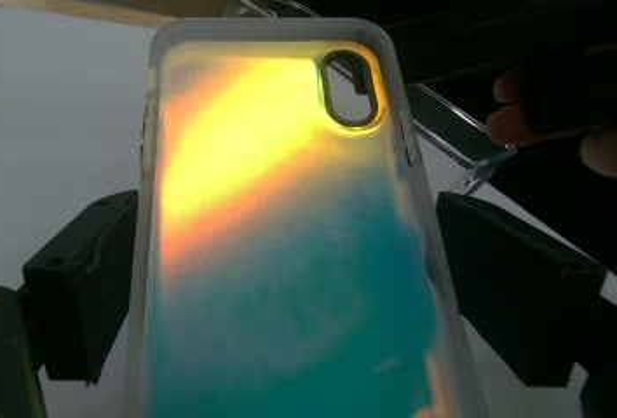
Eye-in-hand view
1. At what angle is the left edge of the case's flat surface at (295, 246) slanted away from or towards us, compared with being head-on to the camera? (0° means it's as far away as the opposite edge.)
Towards by 8°.
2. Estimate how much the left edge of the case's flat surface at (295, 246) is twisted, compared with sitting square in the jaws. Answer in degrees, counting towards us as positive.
0
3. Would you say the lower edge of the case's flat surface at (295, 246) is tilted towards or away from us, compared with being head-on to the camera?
Towards.
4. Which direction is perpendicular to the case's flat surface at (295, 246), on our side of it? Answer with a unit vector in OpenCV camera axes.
(0.16, -0.34, -0.93)
